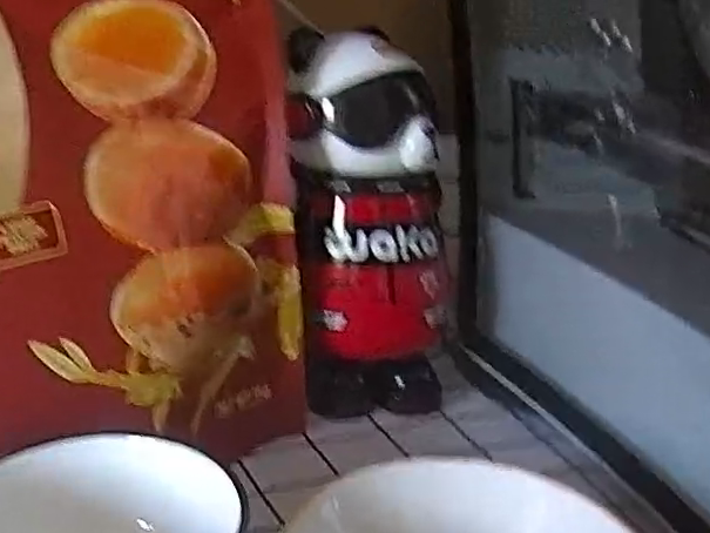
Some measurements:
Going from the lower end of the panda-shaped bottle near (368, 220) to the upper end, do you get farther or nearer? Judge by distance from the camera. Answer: Nearer
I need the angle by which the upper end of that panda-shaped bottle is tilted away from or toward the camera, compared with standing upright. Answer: 1° away
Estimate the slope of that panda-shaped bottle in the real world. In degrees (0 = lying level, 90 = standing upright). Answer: 89°
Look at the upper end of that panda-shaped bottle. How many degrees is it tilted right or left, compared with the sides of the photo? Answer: 3° left
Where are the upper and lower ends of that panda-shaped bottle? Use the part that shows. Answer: (352, 28) and (372, 417)
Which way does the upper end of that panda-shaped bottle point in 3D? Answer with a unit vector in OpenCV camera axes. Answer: x=0.00, y=-0.96, z=-0.29
